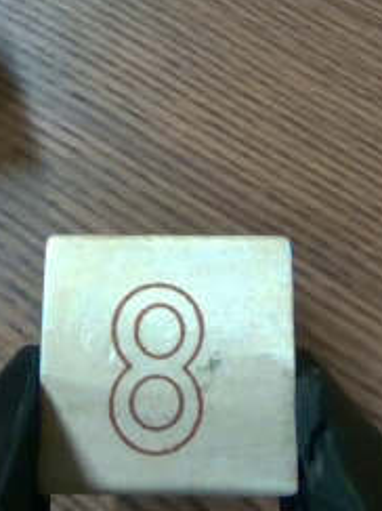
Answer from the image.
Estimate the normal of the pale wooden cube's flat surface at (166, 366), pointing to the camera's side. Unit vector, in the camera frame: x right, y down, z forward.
x=0.01, y=-0.08, z=-1.00
